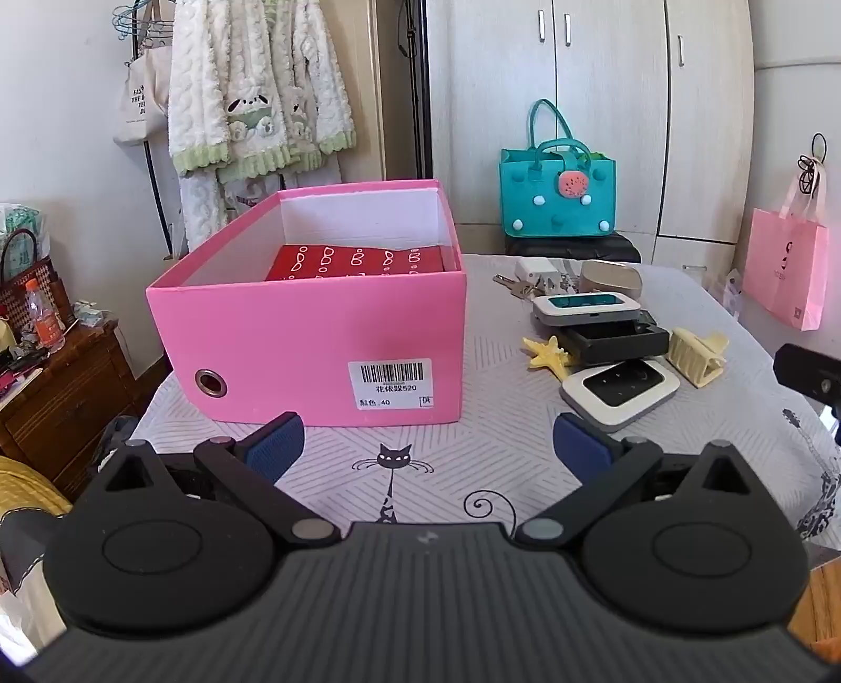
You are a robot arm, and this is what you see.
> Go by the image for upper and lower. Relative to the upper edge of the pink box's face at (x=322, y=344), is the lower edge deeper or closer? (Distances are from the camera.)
Deeper
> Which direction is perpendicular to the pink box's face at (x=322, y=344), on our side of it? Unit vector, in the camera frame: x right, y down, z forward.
[-0.01, 0.57, -0.82]
